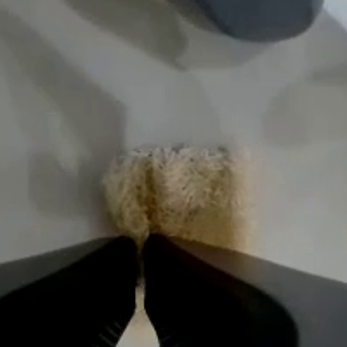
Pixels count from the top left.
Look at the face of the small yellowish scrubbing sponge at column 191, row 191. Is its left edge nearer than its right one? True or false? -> True.
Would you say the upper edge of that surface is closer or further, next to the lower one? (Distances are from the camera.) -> Closer.
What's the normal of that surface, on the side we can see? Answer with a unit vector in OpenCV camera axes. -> x=0.22, y=0.31, z=-0.92
